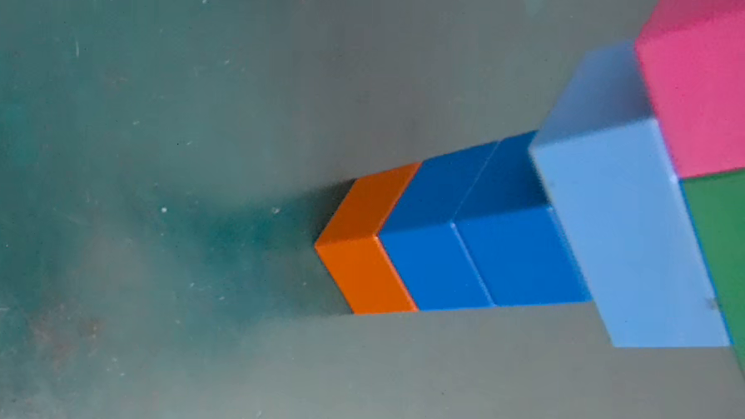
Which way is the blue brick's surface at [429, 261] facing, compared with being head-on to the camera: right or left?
left
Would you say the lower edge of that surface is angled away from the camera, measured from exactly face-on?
yep
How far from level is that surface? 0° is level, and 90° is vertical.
84 degrees
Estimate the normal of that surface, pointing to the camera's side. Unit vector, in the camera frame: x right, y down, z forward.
(-0.46, 0.55, -0.70)
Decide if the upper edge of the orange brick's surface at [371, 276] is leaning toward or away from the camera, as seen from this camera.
toward the camera
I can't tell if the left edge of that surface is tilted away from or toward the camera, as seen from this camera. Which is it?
away from the camera
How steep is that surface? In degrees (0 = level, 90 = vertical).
85 degrees
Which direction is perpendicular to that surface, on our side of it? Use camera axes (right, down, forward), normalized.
(-0.42, 0.60, -0.68)
